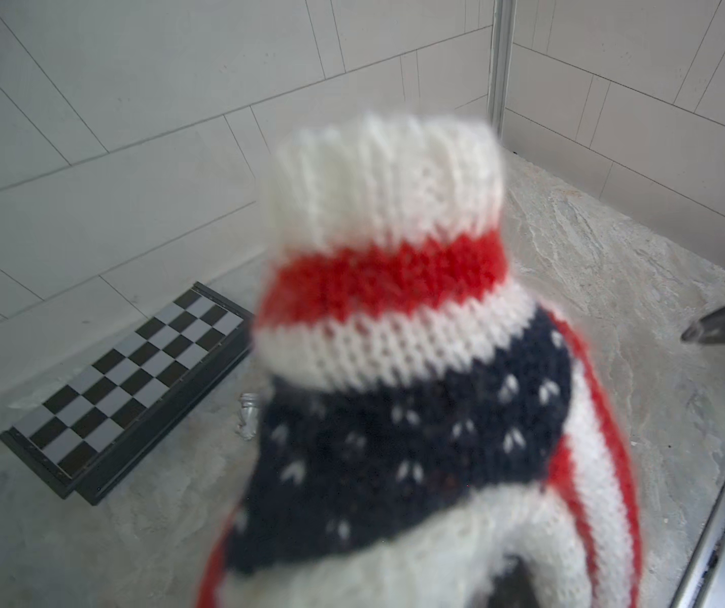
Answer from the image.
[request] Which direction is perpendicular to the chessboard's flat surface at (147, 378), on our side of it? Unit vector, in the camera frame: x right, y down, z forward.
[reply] x=-0.20, y=-0.62, z=-0.76
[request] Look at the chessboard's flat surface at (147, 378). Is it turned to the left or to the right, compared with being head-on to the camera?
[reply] To the left
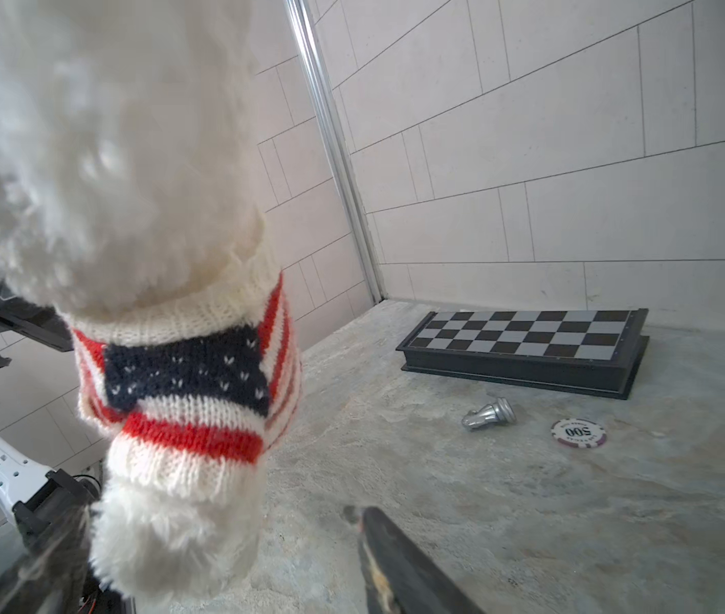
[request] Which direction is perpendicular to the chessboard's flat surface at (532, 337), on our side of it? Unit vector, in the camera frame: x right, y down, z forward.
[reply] x=-0.28, y=-0.88, z=-0.38
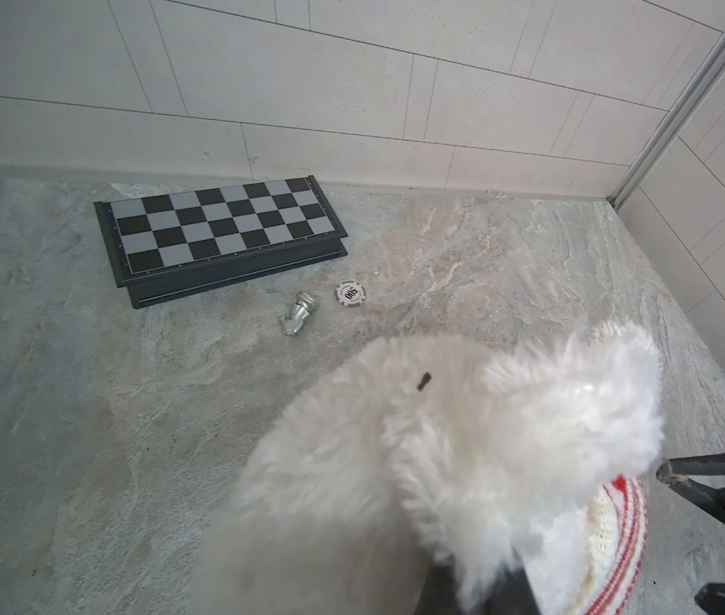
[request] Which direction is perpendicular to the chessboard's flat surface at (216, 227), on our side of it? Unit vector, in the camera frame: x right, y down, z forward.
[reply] x=0.05, y=-0.57, z=-0.82
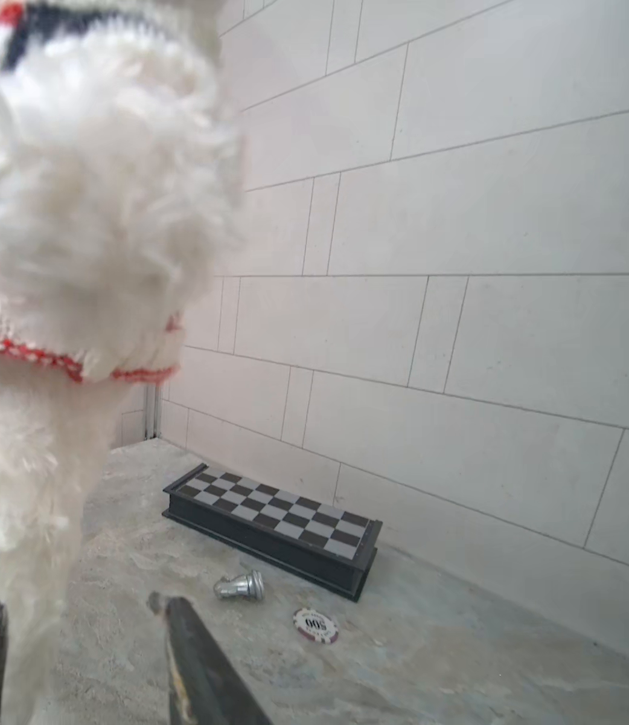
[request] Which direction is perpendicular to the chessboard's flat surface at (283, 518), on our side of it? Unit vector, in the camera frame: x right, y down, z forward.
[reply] x=0.11, y=-0.98, z=-0.17
